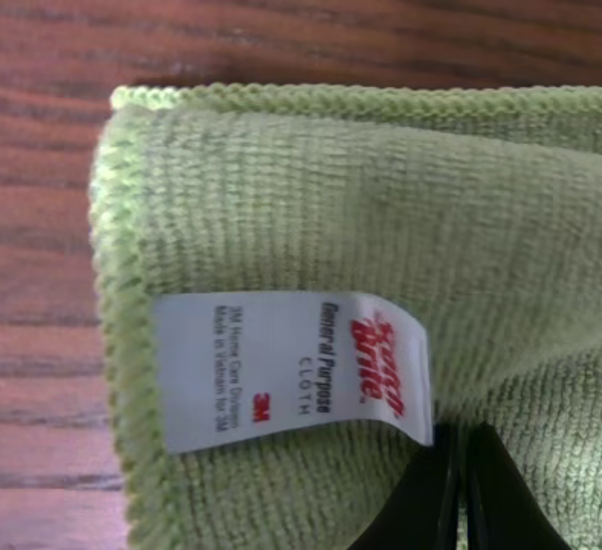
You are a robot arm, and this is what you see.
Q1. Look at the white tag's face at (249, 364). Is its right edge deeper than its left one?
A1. no

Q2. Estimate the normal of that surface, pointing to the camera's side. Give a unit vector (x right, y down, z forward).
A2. (-0.15, 0.03, -0.99)

